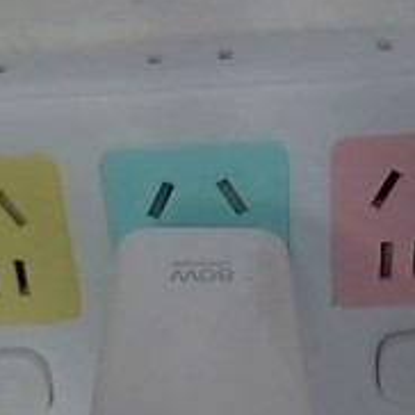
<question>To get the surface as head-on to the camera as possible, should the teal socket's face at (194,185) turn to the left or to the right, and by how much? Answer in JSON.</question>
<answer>{"turn": "right", "degrees": 4}</answer>
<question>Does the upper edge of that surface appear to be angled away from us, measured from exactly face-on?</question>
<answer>No</answer>
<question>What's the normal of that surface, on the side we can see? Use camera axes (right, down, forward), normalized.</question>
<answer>[-0.05, 0.36, -0.93]</answer>
